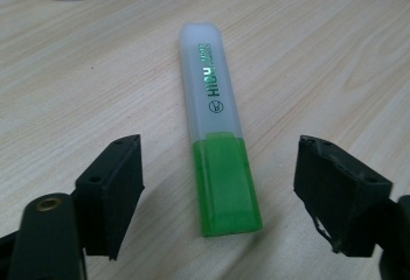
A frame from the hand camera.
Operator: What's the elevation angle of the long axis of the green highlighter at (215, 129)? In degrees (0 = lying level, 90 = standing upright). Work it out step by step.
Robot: Ends: lower (233, 233); upper (197, 22)
Axis, upper to lower (right, down, forward): (0.13, 0.89, -0.44)
Up: (0.10, -0.49, -0.87)
Result: 2 degrees
